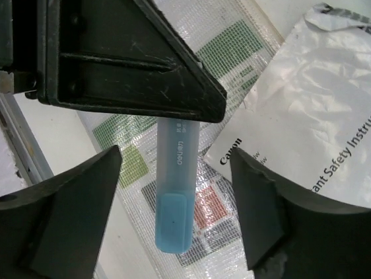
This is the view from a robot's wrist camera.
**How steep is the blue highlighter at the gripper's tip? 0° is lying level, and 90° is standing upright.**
8 degrees

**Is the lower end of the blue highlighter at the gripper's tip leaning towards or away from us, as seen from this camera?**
away

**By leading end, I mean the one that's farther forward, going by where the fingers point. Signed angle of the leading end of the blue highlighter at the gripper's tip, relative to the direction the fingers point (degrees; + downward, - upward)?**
-50

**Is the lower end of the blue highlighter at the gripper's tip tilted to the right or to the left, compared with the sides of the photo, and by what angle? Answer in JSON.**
{"direction": "left", "degrees": 2}

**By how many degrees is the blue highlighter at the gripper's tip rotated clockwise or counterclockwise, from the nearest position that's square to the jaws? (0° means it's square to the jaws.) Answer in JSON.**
{"direction": "CW", "degrees": 3}

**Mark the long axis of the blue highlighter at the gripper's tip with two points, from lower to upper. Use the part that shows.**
<172, 253> and <178, 118>

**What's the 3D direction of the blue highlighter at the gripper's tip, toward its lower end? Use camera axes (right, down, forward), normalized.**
(-0.04, 0.97, 0.25)

